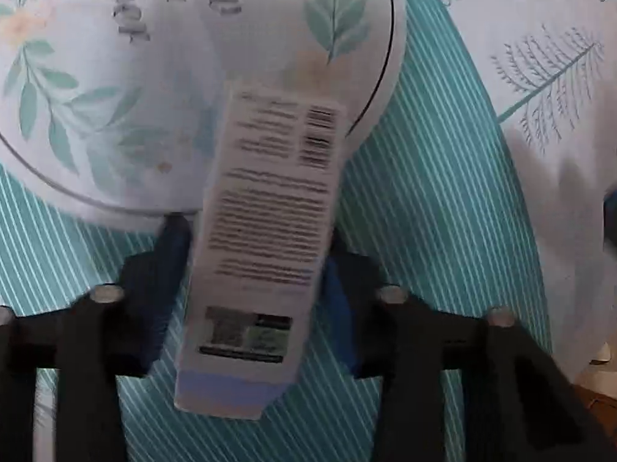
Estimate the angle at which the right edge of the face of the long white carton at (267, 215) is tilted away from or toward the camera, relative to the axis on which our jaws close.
Away by 4 degrees
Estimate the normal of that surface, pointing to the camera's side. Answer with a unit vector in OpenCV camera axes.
[0.22, 0.09, -0.97]
